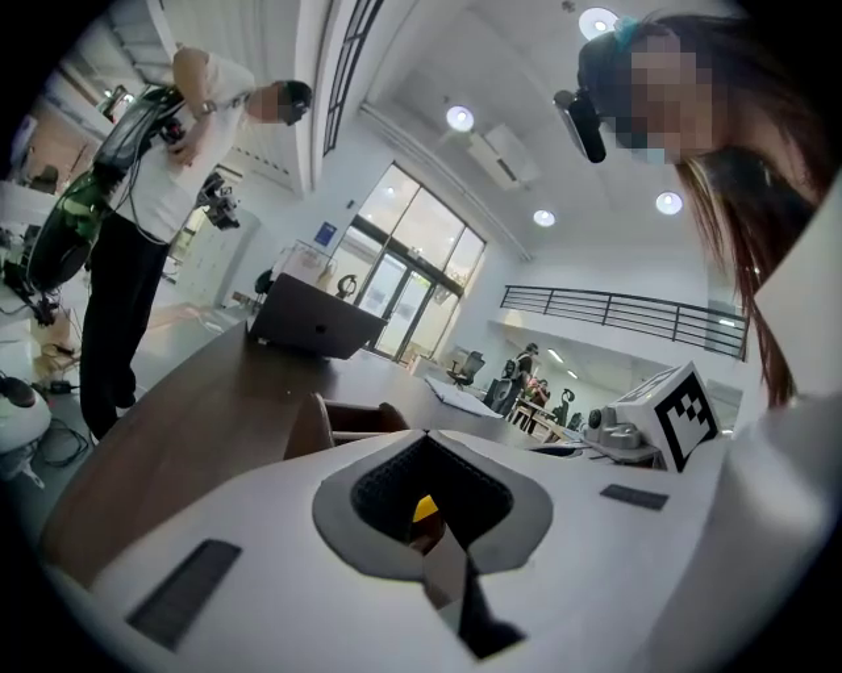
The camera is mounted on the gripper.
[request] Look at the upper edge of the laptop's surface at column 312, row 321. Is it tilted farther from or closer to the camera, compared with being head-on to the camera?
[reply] Closer to the camera.
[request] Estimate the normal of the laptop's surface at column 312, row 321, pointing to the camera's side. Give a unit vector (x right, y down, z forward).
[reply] x=0.28, y=0.80, z=-0.53
